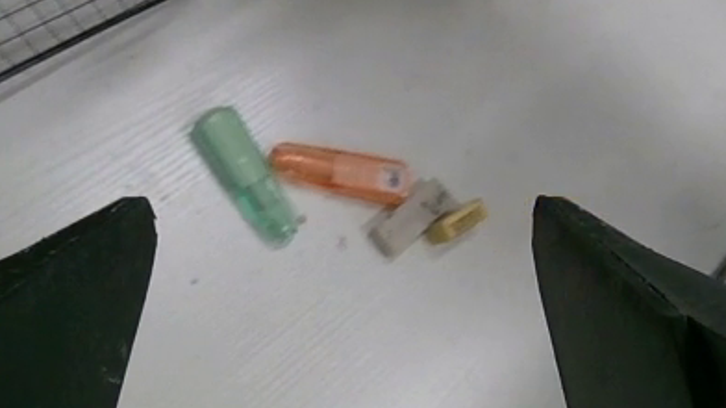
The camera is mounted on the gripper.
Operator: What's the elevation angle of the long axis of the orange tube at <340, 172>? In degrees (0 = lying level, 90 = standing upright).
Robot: 2 deg
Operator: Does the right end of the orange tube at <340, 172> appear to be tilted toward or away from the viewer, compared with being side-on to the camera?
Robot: away
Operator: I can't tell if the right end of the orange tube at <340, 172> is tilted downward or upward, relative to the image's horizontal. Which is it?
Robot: down
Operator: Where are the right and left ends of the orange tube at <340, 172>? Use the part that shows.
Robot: <411, 189> and <270, 156>
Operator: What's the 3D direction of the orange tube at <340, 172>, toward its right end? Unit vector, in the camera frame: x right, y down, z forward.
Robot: (0.95, 0.21, 0.25)
